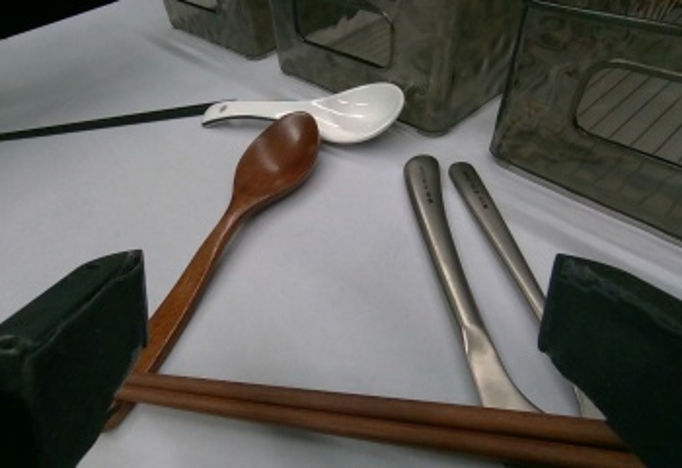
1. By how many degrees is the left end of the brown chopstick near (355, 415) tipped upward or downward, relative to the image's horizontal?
Up by 8°.
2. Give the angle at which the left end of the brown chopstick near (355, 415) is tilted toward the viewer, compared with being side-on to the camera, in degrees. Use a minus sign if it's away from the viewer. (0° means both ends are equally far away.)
-7
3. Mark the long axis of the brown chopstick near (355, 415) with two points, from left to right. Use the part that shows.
(120, 383) and (639, 452)
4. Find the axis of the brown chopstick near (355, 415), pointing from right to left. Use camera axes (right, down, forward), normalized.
x=-0.99, y=-0.03, z=0.14
